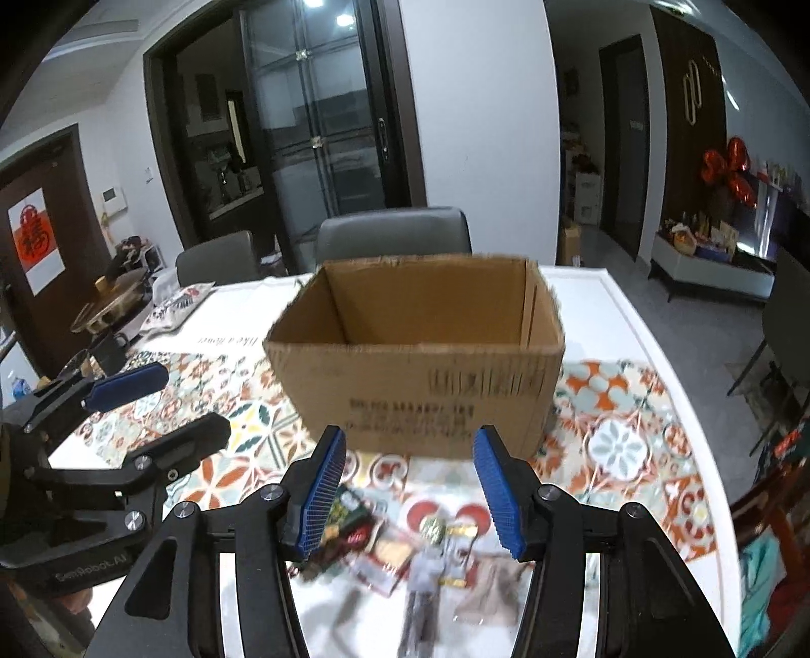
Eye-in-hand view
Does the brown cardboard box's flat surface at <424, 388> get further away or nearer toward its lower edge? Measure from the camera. further away
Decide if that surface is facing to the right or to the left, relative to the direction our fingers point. to the left
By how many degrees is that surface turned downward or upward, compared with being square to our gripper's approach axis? downward by 27 degrees
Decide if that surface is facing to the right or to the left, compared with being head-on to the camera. to the left
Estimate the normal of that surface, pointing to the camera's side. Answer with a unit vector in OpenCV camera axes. [-0.18, 0.62, -0.77]
